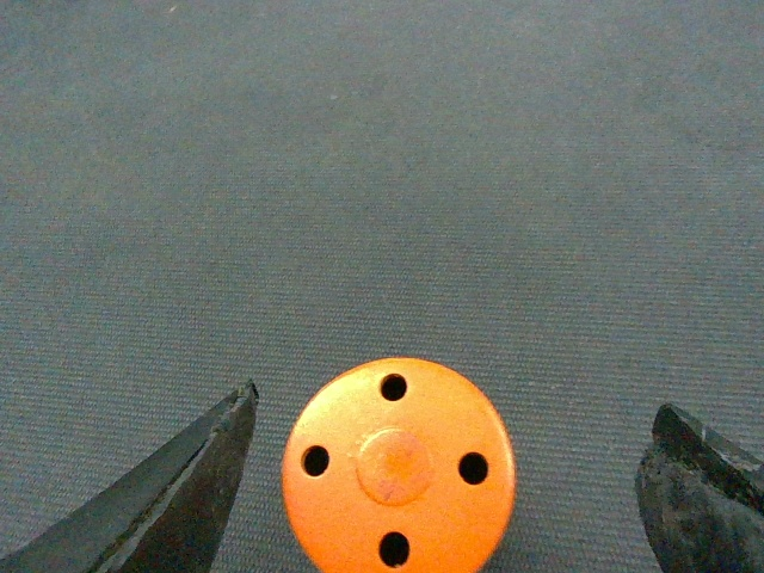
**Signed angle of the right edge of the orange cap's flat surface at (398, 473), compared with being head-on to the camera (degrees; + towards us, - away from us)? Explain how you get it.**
Normal (right, down, forward): [-0.11, -0.47, -0.87]
Result: 4

